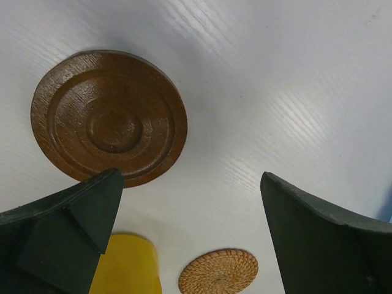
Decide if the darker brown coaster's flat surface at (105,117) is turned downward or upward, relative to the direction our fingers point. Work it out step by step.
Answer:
Normal (right, down, forward): x=0.19, y=0.51, z=-0.84
Fingers: x=0.02, y=-0.77, z=0.64
Result: up
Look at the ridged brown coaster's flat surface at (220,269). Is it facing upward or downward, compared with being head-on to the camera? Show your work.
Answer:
Normal (right, down, forward): x=0.18, y=0.49, z=-0.85
Result: down
